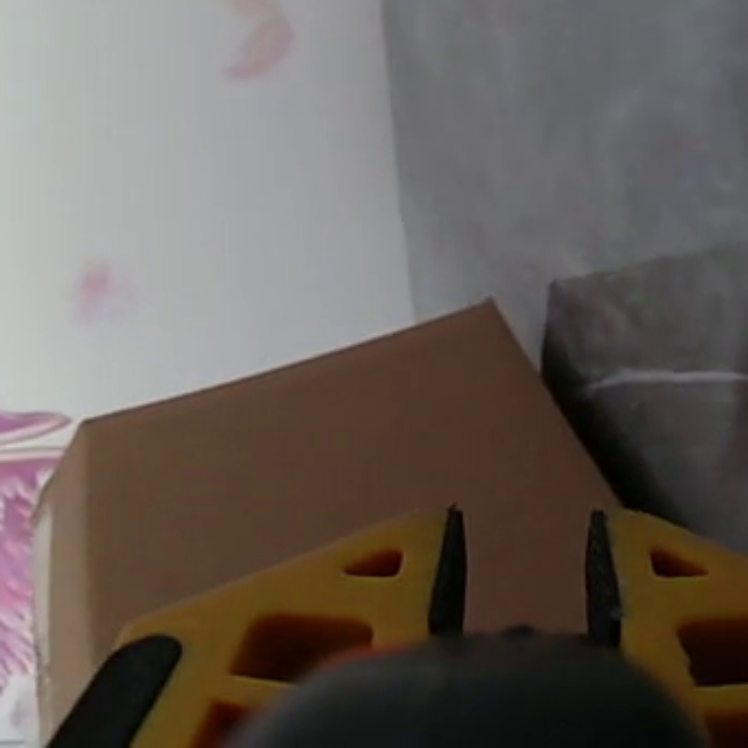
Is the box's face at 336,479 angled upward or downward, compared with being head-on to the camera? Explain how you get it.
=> Normal (right, down, forward): [-0.16, -0.69, -0.71]
Result: up
